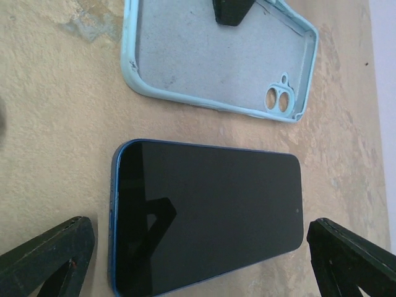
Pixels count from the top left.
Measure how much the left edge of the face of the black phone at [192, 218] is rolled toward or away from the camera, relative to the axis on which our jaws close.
toward by 38 degrees
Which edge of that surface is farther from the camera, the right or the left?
right
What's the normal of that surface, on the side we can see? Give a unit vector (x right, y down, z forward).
(0.61, -0.08, -0.79)
